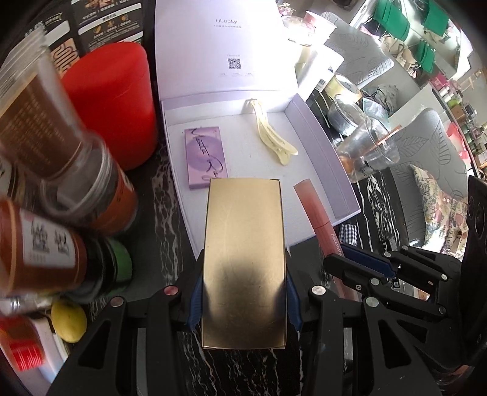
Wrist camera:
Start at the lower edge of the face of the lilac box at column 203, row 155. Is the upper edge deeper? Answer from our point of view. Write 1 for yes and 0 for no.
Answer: 1
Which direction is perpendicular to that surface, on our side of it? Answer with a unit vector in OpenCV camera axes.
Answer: [0.24, -0.31, -0.92]
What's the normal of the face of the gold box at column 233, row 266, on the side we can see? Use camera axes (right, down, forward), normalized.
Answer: [0.06, -0.39, -0.92]
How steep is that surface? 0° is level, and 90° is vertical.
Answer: 11 degrees
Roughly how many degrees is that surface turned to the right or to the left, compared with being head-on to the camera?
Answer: right by 1 degree
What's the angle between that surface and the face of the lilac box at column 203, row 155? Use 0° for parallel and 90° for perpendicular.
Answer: 11 degrees
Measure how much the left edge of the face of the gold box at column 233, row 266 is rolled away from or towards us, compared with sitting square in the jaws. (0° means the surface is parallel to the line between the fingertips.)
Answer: towards by 2 degrees
